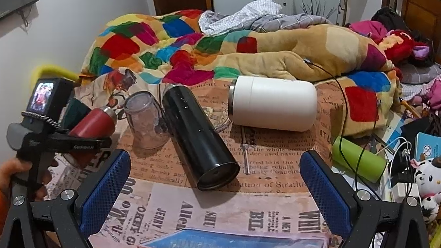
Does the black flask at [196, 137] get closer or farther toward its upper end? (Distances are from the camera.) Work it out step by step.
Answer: Ends: upper [172, 86]; lower [222, 187]
Axis, lower to upper (right, down, forward): (-0.42, -0.66, 0.62)
Result: farther
